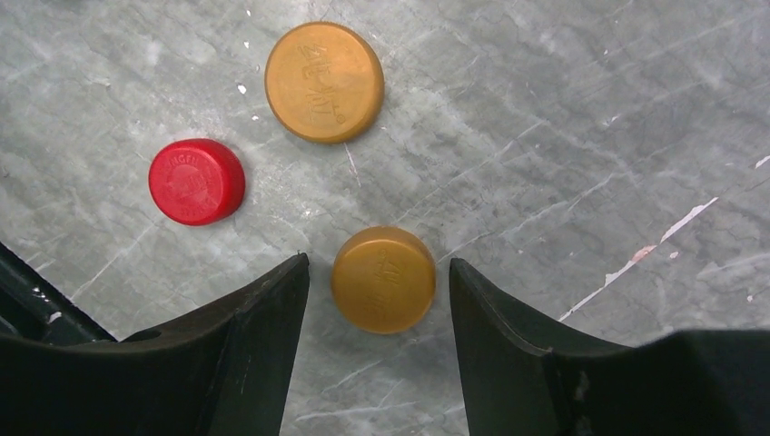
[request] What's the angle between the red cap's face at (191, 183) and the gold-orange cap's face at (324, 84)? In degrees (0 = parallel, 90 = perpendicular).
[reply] 2 degrees
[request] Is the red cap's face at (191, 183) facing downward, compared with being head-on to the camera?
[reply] yes
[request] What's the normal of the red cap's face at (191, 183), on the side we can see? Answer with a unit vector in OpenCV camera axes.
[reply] (0.00, 0.22, -0.98)
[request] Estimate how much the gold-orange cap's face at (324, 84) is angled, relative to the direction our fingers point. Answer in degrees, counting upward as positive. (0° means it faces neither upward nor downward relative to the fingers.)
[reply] 38
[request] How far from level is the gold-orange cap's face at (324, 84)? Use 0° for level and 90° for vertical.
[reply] 1 degree
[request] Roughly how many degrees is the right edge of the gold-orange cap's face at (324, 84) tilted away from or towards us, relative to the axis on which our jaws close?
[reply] 1 degree towards
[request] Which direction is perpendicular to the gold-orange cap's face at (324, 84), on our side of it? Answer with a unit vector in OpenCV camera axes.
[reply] (-0.04, 0.21, -0.98)
